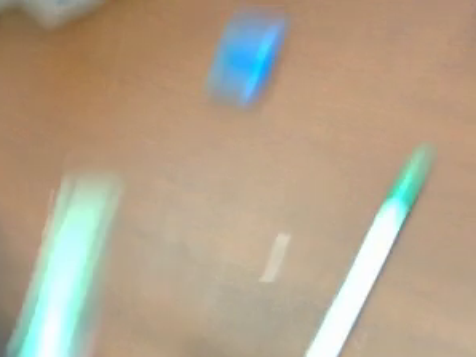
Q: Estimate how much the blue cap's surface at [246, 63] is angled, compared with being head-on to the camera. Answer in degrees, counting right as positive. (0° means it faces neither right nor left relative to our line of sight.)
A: -14
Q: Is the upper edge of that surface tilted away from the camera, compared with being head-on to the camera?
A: Yes
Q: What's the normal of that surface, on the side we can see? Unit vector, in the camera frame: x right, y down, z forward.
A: (-0.19, -0.41, -0.89)
